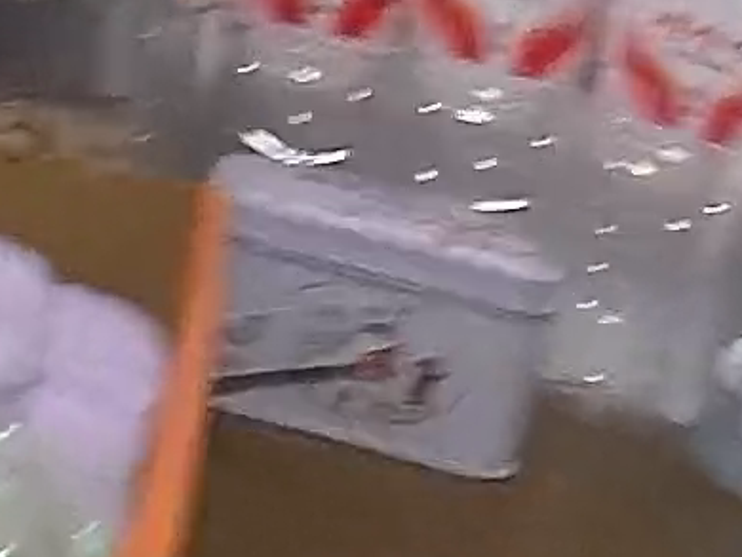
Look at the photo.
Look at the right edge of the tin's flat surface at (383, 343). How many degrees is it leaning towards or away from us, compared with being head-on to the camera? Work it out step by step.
Normal (right, down, forward): (0.08, 0.19, -0.98)
Result: 5° away
